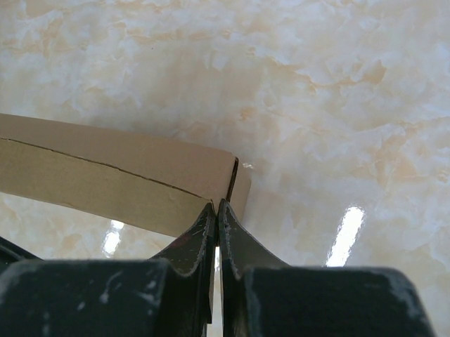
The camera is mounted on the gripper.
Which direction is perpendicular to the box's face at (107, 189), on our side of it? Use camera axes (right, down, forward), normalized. [-0.14, 0.10, -0.99]
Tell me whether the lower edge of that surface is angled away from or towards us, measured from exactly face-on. Away from us.
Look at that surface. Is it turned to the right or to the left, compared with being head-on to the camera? To the left.
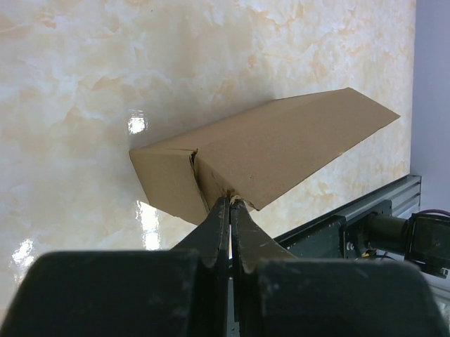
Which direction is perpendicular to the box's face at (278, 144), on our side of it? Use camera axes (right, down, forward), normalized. [0.15, -0.72, -0.68]
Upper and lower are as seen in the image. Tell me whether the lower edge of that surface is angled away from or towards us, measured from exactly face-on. Towards us.
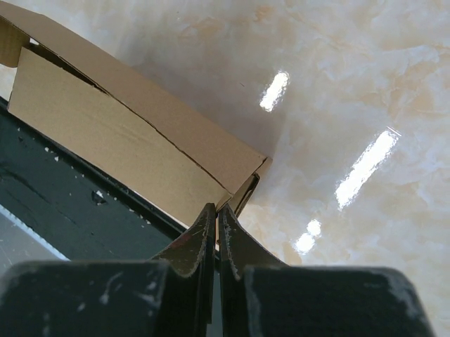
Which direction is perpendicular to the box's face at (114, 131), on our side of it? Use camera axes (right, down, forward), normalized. [-0.29, 0.24, -0.93]
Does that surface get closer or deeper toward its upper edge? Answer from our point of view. Closer.
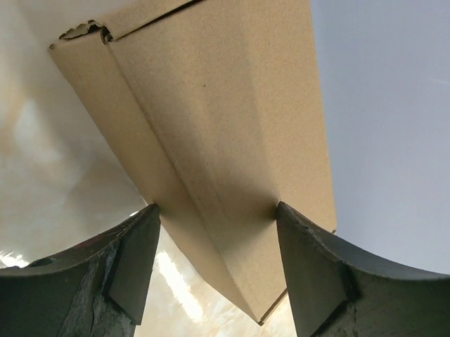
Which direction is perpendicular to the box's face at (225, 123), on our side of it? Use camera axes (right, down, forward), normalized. [0.62, 0.28, -0.73]
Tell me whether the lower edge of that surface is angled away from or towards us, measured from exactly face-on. Away from us.
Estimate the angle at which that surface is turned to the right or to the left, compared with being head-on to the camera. To the right by 39 deg.
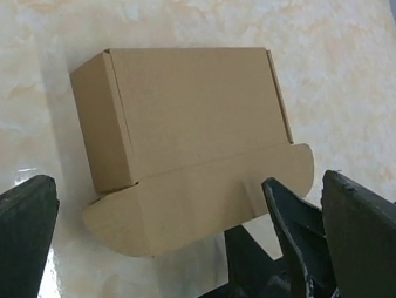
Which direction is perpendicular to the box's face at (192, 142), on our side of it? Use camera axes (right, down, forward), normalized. [0.65, -0.19, -0.73]
